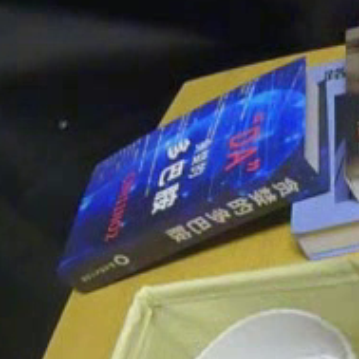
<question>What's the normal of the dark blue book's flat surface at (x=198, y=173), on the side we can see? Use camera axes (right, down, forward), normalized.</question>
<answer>(-0.66, -0.60, -0.45)</answer>
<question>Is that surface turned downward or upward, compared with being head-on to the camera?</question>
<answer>Up.</answer>
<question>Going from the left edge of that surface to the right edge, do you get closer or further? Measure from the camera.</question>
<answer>Closer.</answer>
